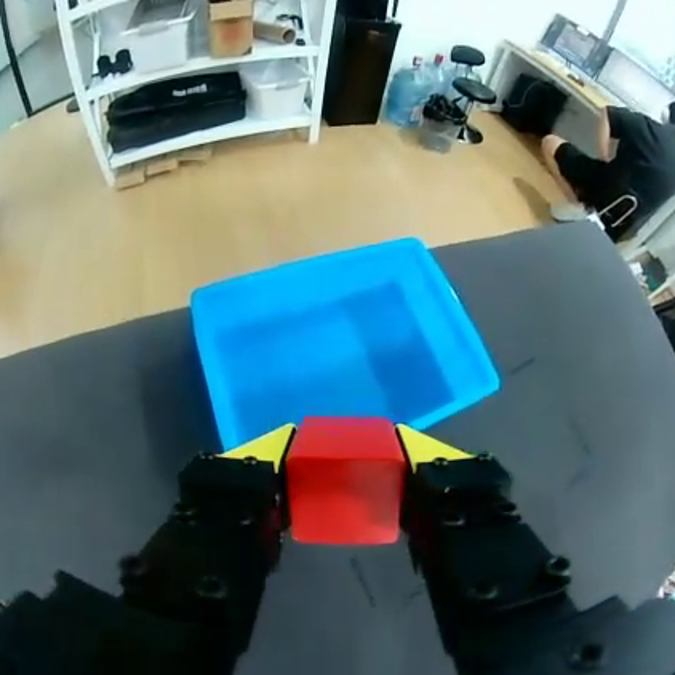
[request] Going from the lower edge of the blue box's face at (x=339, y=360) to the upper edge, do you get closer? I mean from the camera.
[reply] No
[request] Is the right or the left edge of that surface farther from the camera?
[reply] Right
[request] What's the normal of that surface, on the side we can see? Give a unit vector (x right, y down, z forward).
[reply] [0.14, -0.39, -0.91]
